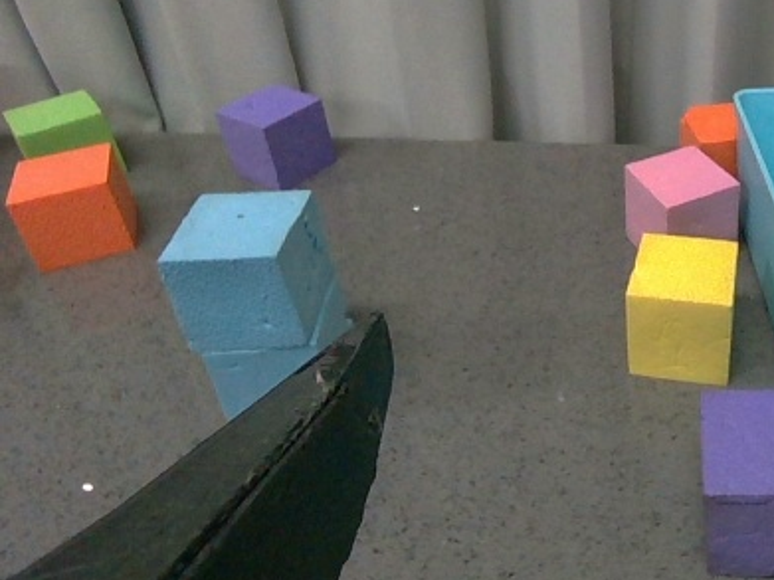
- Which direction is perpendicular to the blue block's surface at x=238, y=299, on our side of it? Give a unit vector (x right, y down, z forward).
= x=-0.15, y=0.67, z=-0.73
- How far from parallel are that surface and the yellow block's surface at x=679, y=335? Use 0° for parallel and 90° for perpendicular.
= 15°.
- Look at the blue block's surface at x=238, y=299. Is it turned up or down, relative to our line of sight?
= Down.
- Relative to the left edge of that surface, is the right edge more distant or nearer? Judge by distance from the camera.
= Nearer.
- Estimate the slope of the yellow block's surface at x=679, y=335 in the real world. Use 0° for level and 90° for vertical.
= 88°.
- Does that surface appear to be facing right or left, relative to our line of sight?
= Left.
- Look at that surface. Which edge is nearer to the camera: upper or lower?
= Upper.
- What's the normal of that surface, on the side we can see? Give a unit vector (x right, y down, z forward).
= x=-0.40, y=0.65, z=-0.65
